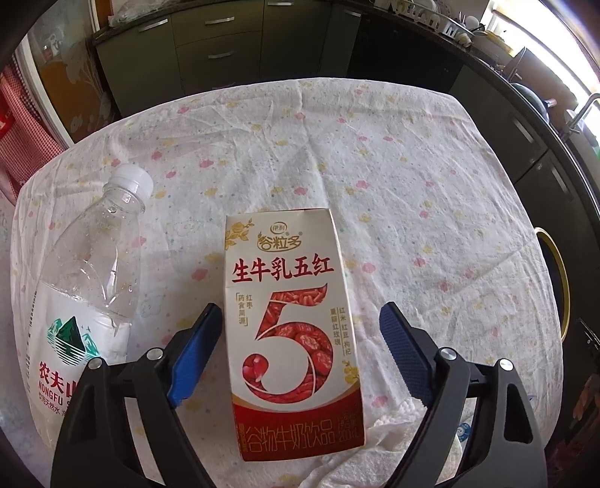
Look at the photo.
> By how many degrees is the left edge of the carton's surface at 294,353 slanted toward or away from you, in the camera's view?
3 degrees toward me
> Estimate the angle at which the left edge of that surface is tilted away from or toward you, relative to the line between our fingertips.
4 degrees toward me
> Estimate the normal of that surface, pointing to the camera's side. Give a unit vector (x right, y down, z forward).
(0.08, -0.44, -0.89)
